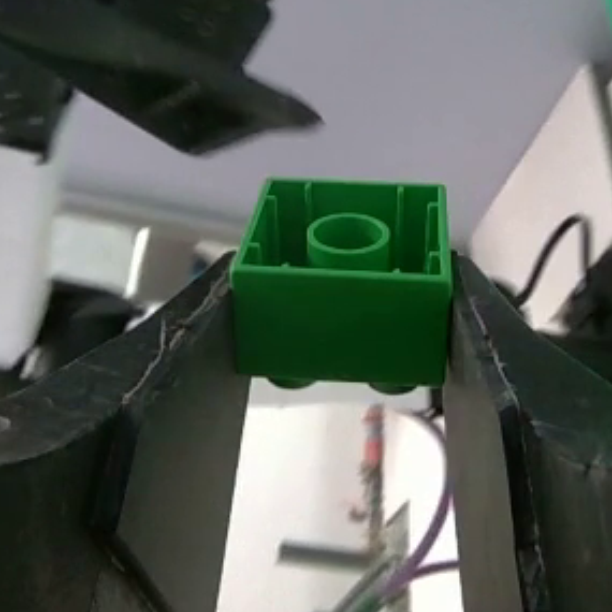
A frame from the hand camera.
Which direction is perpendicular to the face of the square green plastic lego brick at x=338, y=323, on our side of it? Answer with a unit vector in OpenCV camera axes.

(-0.12, 0.57, -0.81)

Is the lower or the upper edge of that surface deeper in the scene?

The lower edge.

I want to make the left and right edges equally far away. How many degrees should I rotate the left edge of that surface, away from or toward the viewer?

Turn it toward the viewer by 6°.

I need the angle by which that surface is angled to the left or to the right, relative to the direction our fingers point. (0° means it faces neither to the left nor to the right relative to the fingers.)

To the left by 2°.

